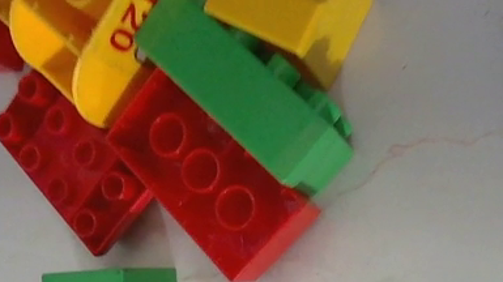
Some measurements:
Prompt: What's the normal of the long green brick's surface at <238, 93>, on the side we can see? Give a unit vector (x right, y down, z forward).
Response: x=-0.36, y=-0.22, z=-0.91

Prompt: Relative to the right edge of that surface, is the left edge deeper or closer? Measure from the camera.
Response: Deeper.

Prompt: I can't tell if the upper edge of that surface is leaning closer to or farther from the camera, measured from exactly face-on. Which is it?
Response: Farther from the camera.

